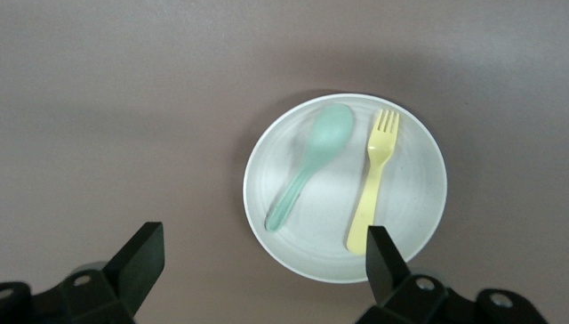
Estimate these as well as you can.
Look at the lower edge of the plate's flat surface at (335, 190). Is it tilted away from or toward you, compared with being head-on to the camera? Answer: Away.
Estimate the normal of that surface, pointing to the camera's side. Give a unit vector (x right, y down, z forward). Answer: (-0.02, 0.33, -0.94)
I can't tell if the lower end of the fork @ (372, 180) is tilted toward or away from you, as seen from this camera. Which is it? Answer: Away.
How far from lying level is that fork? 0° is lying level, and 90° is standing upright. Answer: 0 degrees.
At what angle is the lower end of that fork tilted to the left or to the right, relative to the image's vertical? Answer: 15 degrees left.
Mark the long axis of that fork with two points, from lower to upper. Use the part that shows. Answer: (353, 253) and (390, 110)
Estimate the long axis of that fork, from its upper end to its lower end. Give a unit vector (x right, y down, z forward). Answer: (-0.18, 0.92, 0.34)
